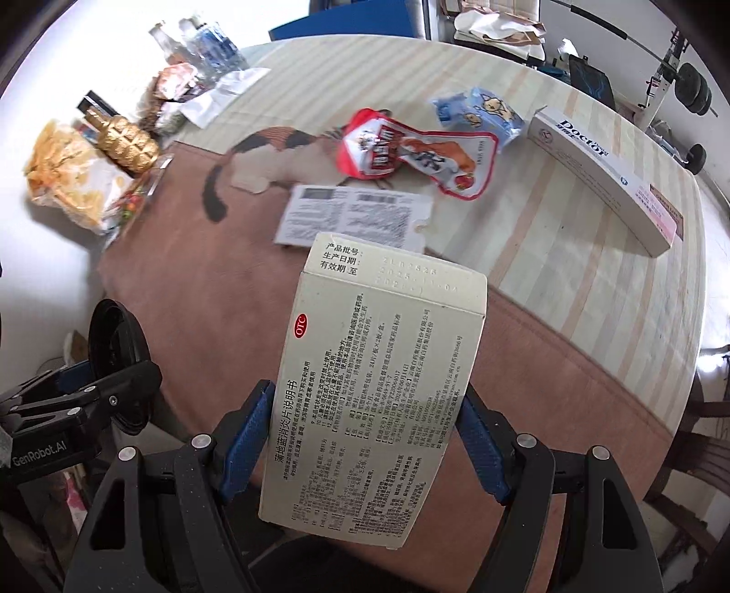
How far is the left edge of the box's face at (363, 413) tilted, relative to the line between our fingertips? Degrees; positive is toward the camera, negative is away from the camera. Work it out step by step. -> Normal (right, down, forward): [0.00, -0.05, -1.00]
Line between the fingertips: [1.00, 0.00, 0.01]
Result: 0
